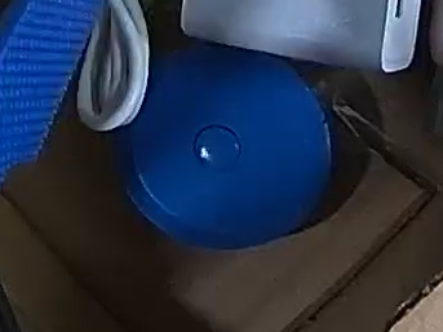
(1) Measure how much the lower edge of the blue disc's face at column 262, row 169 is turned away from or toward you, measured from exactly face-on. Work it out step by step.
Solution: Normal (right, down, forward): (-0.20, 0.04, -0.98)
Result: 3 degrees away from me
